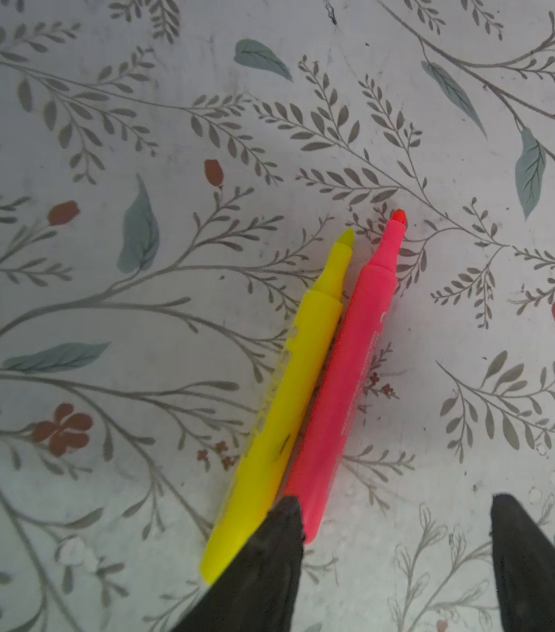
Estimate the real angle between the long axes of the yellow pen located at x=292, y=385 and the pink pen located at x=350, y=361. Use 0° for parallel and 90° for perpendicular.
2°
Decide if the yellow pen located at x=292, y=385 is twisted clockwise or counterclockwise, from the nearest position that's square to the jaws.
clockwise
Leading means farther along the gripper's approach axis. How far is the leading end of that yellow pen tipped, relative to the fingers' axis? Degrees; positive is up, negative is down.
51
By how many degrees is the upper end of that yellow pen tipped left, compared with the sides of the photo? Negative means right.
-20
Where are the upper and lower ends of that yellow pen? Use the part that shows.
x=350, y=229 and x=218, y=586
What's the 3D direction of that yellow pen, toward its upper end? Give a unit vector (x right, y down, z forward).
(0.36, -0.93, 0.08)
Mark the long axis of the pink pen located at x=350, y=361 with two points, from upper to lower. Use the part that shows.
x=400, y=209 and x=291, y=538
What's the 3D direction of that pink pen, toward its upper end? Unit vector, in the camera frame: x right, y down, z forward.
(0.35, -0.94, 0.05)
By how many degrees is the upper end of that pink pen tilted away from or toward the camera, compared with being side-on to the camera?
0°
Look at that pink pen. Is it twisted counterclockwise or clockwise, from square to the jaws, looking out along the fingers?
clockwise
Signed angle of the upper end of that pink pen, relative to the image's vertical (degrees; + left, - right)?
-18
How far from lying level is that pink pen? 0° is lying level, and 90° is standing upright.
1°
